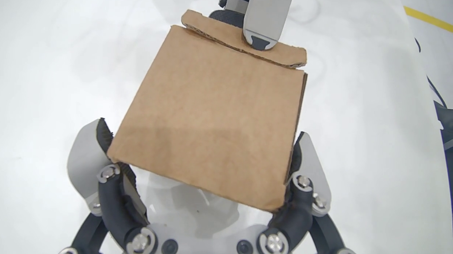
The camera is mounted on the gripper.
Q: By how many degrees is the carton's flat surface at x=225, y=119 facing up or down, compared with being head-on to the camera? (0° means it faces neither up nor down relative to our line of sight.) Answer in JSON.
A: {"direction": "up", "degrees": 18}
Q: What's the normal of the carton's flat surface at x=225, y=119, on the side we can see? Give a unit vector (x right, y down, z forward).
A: [0.18, -0.27, -0.95]
